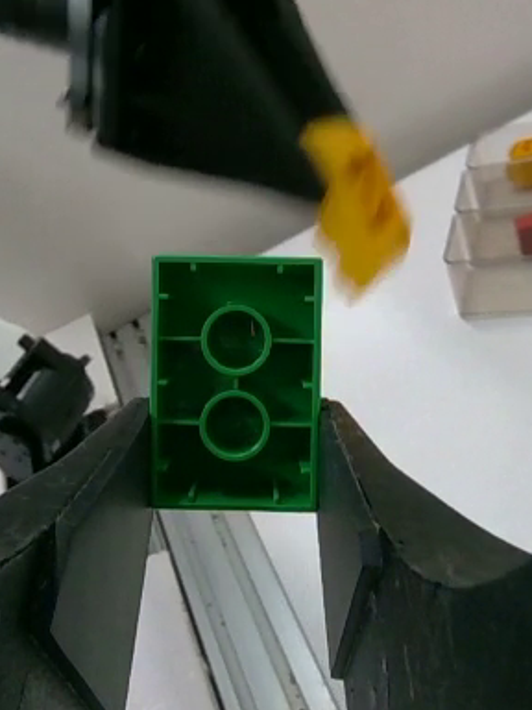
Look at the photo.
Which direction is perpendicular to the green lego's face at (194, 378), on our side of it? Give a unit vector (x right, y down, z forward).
x=-0.08, y=-0.06, z=-1.00
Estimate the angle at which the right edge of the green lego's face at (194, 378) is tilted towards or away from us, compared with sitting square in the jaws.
4° towards
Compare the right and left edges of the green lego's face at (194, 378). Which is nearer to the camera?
Right
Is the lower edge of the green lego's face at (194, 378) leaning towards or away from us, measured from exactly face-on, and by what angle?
1° towards
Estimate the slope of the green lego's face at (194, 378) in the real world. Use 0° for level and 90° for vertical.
49°
